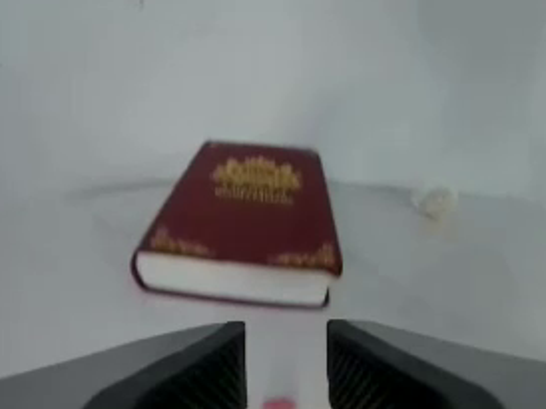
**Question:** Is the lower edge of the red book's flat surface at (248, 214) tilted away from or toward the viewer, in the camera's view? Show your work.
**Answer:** Normal (right, down, forward): x=0.08, y=-0.82, z=-0.57
Result: Toward the viewer

